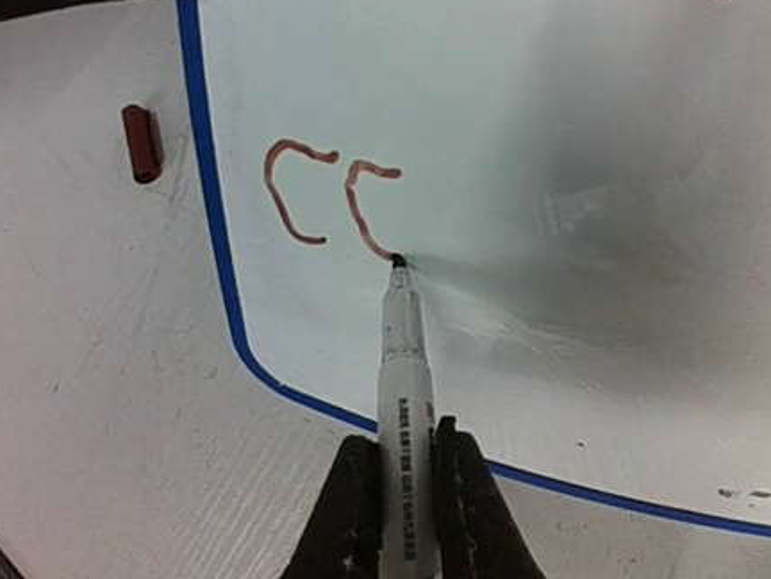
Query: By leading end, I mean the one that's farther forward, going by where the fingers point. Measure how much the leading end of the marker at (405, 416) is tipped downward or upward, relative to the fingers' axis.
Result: 1° down
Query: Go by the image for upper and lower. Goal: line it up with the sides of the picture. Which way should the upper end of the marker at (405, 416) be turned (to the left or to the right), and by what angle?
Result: Turn it 3° right
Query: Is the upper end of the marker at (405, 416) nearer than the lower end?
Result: Nope
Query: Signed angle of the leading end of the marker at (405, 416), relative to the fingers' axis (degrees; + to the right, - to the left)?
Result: -2
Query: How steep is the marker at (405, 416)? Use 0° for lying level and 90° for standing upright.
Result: 34°
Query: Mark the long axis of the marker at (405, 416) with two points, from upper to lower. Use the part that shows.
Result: (398, 254) and (413, 578)
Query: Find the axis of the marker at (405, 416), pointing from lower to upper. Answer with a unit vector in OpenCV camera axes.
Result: (-0.01, -0.62, 0.78)
